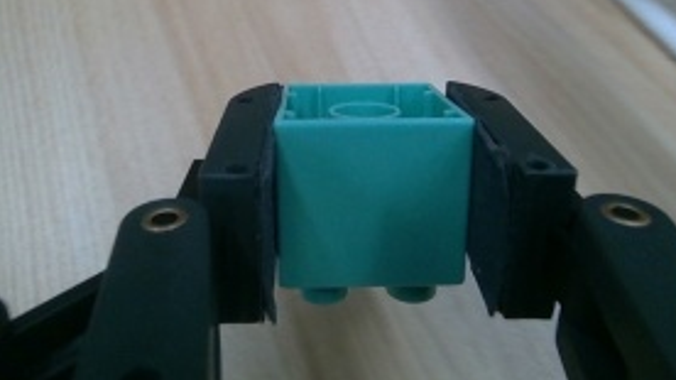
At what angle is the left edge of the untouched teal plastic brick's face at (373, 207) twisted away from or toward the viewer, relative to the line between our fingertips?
away by 1 degree
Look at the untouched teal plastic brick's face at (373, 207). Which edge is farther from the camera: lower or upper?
lower
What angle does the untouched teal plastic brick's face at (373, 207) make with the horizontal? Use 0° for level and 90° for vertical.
41 degrees
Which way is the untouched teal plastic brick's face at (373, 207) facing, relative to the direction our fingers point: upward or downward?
up
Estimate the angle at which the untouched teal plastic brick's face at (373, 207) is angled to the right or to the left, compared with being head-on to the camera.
right by 5 degrees
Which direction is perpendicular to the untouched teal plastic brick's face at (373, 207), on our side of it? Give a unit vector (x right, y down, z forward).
[0.02, 0.28, -0.96]
